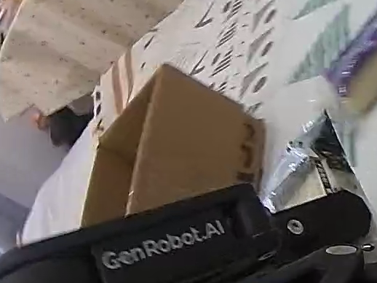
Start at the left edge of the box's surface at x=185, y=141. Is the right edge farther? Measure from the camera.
yes
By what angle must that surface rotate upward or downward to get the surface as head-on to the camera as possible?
turn it down by 28 degrees
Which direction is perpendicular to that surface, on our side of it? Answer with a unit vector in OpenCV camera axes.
(0.42, -0.43, -0.80)
